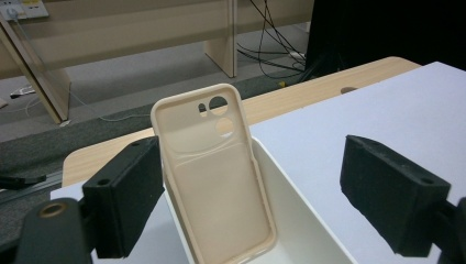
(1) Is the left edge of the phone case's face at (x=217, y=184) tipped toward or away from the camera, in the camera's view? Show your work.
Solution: Normal (right, down, forward): x=0.32, y=0.01, z=-0.95
Result: toward the camera
